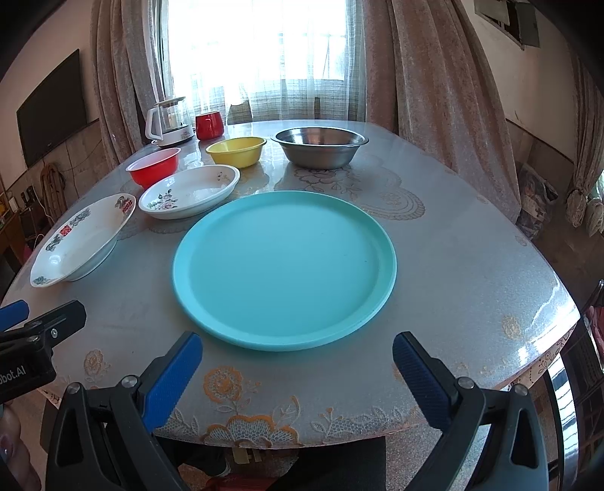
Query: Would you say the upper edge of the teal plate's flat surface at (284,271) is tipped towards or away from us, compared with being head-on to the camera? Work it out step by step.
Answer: Normal (right, down, forward): [0.00, -0.76, -0.65]
Result: away
